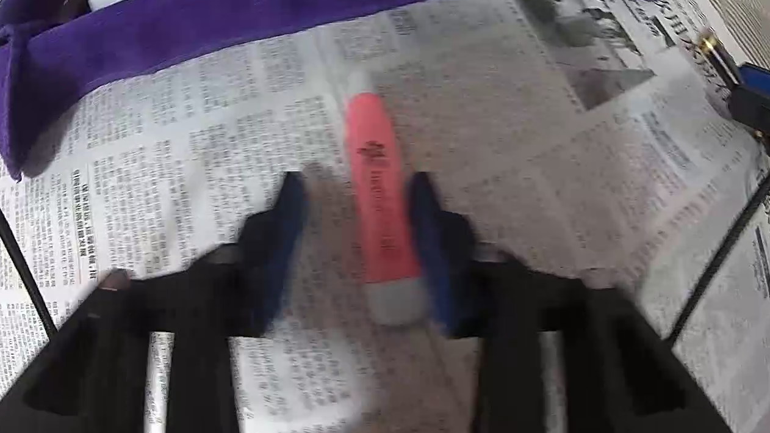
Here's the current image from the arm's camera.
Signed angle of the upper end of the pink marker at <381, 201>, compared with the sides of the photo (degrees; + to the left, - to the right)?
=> 9
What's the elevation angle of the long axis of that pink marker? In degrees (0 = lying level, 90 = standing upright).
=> 2°.
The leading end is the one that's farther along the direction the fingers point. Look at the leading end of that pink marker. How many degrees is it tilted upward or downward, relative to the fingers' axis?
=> 45° up.
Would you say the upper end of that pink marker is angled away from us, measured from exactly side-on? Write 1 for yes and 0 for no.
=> 1
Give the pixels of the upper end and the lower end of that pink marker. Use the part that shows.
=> <361, 76> and <399, 325>
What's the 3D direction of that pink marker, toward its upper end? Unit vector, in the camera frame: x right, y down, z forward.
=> [-0.15, -0.97, 0.17]
